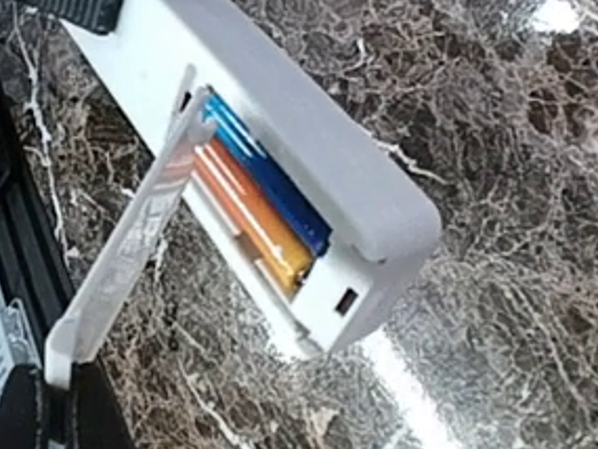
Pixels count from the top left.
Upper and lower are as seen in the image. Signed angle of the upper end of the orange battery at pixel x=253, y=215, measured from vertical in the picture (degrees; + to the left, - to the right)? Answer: 38
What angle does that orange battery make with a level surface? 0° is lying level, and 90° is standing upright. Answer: 6°.
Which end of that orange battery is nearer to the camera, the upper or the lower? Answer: Lower.
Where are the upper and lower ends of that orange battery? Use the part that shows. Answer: x=200, y=148 and x=305, y=281
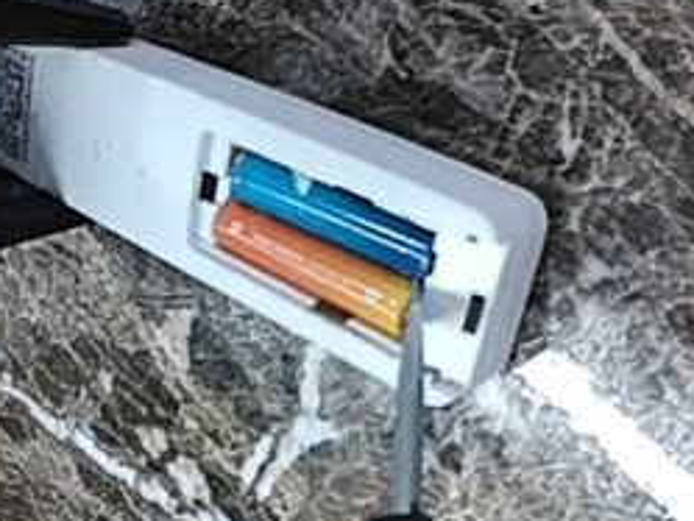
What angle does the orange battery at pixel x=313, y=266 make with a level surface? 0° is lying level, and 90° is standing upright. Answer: 2°.
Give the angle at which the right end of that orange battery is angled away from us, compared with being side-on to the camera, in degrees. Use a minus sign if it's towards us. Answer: -30
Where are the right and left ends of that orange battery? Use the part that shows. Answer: x=411, y=314 and x=215, y=219
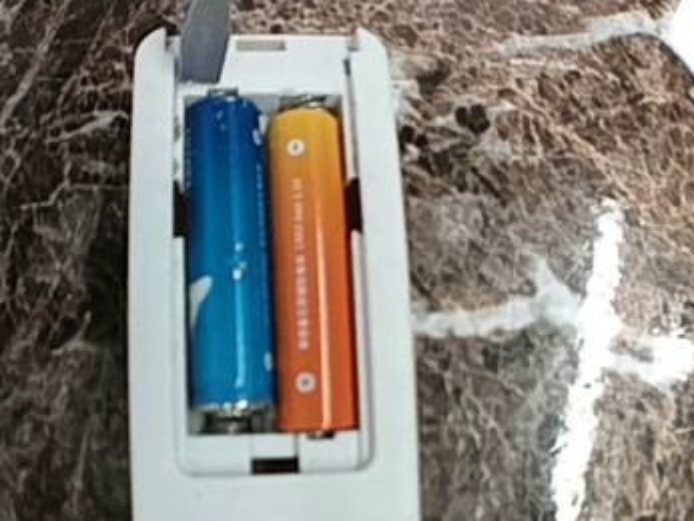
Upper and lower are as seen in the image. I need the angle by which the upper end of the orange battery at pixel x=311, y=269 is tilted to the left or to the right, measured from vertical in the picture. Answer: 2° left.
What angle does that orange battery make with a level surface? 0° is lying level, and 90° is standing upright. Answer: 0°.
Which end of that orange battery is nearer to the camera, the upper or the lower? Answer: Lower.
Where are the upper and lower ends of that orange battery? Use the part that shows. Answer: x=304, y=107 and x=316, y=432
